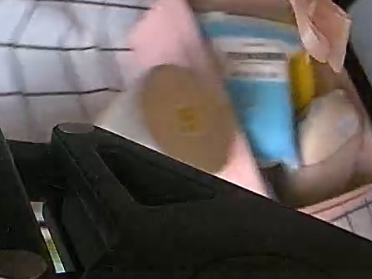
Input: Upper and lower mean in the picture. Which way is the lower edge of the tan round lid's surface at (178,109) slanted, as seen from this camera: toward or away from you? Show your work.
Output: Normal (right, down, forward): [0.63, -0.35, -0.69]
Result: Toward.
